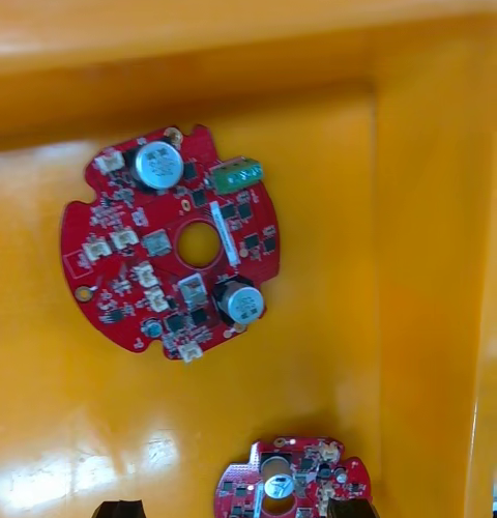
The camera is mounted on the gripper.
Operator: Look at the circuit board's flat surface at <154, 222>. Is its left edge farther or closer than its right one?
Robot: closer
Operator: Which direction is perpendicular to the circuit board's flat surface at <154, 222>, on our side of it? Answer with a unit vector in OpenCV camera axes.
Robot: x=0.41, y=0.14, z=-0.90
